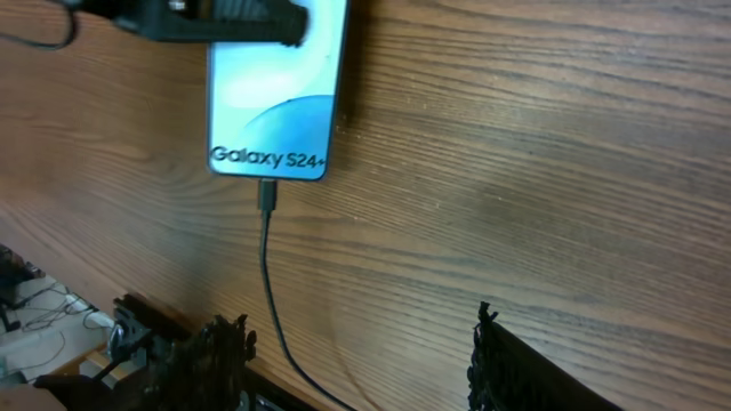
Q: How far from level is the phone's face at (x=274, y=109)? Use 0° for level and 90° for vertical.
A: 34°.
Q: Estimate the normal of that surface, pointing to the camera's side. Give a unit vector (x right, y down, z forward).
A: [0.09, 0.29, -0.95]
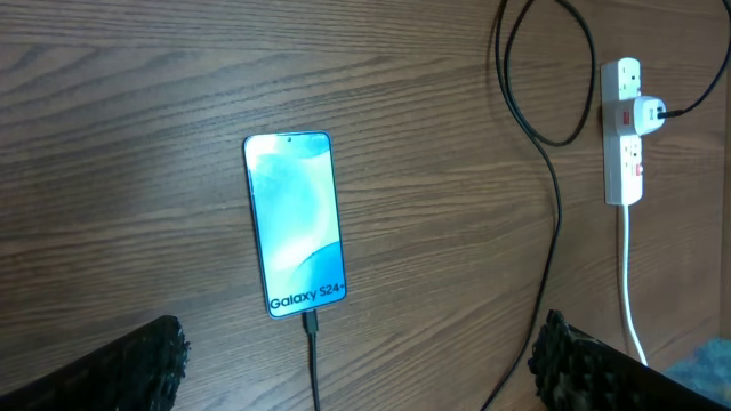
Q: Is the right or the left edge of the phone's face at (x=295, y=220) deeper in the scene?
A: Right.
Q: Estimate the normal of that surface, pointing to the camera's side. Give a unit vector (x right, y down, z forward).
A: [0.44, 0.08, -0.89]
